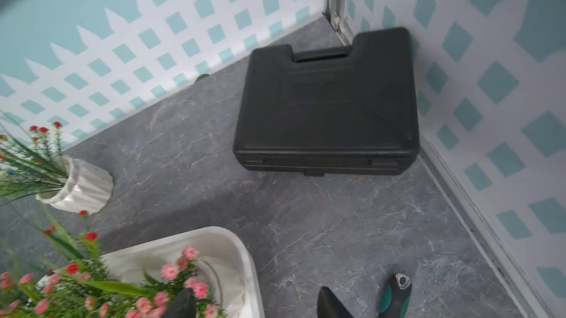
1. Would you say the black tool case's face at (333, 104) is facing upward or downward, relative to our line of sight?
Up
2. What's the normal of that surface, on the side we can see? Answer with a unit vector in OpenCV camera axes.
(-0.17, -0.43, -0.89)
